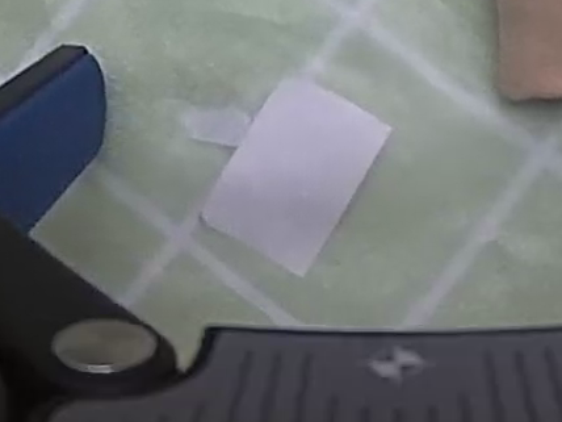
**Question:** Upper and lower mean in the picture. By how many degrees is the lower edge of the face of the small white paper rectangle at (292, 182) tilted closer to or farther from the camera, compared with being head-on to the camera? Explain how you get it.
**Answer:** Normal (right, down, forward): x=-0.11, y=0.07, z=-0.99
Result: 3 deg farther

